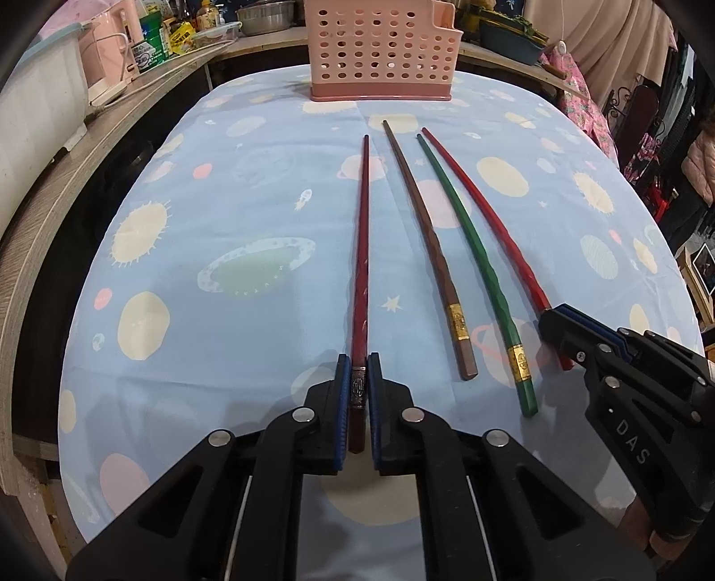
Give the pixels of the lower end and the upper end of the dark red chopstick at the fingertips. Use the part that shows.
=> 355,453 and 366,135
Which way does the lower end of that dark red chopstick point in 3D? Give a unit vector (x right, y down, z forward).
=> (-0.04, 0.87, -0.48)
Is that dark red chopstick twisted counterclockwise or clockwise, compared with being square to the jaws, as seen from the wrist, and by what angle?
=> clockwise by 3°
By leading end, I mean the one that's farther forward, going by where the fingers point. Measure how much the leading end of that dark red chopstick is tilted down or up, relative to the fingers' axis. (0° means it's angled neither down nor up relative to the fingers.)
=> up by 46°
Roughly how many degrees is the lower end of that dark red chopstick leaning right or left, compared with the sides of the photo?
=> left by 2°
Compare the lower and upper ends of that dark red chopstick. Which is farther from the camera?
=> upper
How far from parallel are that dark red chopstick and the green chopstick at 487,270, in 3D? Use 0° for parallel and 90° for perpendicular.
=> 10°
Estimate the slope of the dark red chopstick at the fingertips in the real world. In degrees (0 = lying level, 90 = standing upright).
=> 1°
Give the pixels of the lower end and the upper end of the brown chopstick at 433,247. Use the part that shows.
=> 470,379 and 383,120
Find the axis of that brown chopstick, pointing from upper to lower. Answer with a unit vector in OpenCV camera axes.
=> (0.12, 0.87, -0.48)
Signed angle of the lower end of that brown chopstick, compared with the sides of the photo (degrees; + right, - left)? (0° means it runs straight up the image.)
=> 18
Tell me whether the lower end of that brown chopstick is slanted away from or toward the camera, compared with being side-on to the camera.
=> toward
